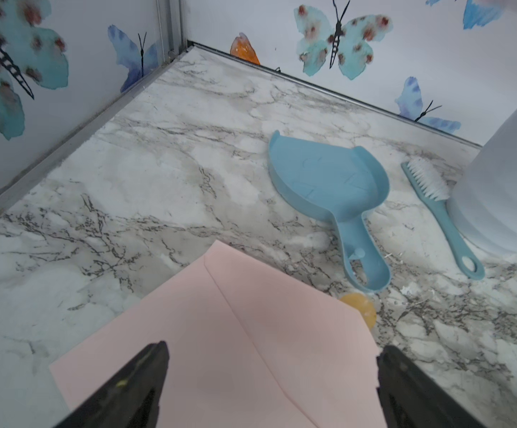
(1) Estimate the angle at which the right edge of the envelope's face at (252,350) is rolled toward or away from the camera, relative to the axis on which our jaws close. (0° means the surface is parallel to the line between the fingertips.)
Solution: 11° away from the camera
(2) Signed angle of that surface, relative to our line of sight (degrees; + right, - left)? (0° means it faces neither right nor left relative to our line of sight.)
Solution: 8
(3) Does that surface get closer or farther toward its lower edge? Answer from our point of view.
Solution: closer
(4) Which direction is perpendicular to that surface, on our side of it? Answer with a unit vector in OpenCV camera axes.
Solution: [0.16, -0.59, -0.79]
